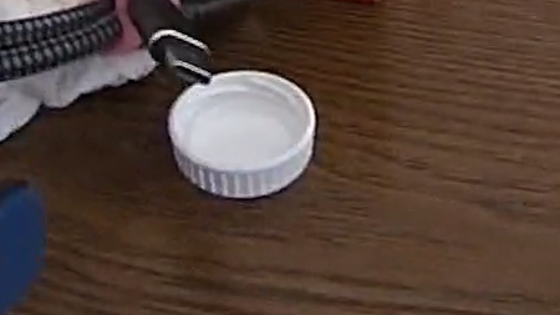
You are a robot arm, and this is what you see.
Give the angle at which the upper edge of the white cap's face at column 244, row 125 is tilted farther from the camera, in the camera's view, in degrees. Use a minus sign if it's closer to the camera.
45
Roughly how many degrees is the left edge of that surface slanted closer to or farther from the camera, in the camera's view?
5 degrees farther from the camera
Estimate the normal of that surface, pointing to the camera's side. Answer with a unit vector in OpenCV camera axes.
x=-0.04, y=-0.68, z=-0.73
